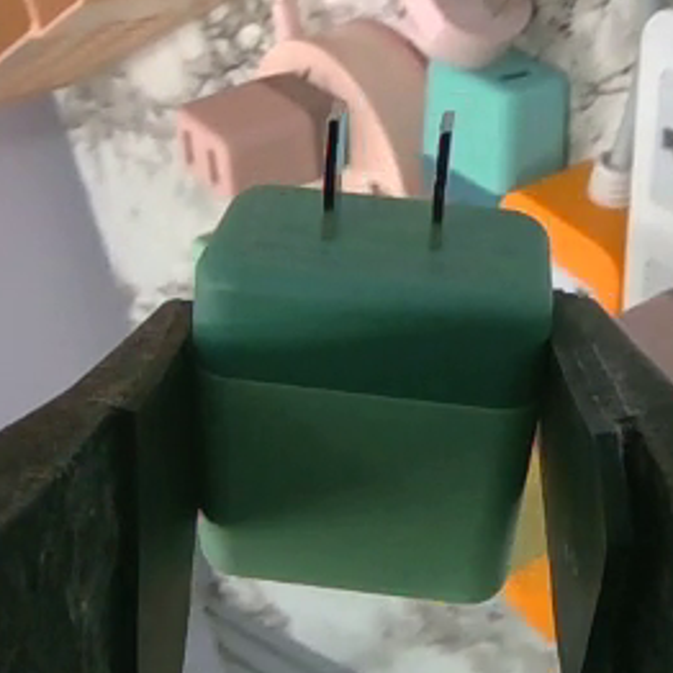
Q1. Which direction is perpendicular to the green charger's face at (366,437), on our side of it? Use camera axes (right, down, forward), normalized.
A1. x=-0.11, y=0.51, z=-0.85

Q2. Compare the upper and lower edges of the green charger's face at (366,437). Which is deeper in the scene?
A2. the lower edge

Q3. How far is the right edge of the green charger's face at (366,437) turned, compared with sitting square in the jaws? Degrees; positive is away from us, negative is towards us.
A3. -3

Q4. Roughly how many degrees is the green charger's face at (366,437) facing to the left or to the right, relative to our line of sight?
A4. to the left by 6°

